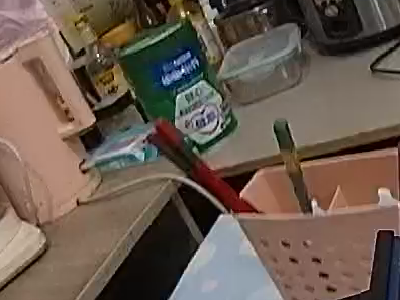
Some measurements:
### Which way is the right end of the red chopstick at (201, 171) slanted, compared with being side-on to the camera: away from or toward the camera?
away

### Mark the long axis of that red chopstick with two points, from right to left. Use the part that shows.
(252, 218) and (151, 124)

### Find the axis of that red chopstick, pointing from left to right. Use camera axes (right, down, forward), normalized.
[0.71, 0.66, 0.27]

